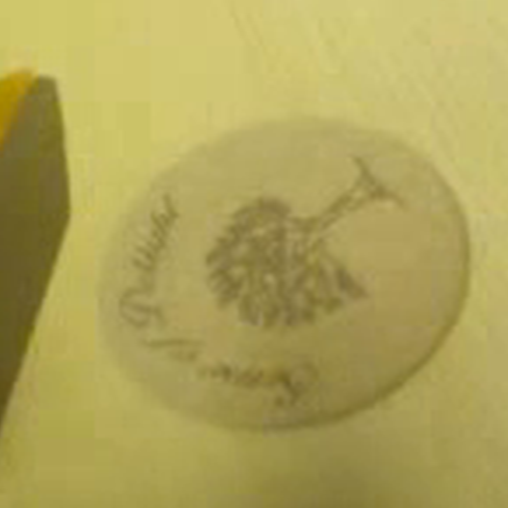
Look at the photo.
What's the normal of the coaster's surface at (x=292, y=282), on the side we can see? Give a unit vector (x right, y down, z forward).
[-0.48, -0.21, -0.85]

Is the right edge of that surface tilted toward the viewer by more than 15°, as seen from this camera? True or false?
true

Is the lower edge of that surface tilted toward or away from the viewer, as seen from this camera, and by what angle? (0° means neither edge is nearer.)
toward the viewer by 12°

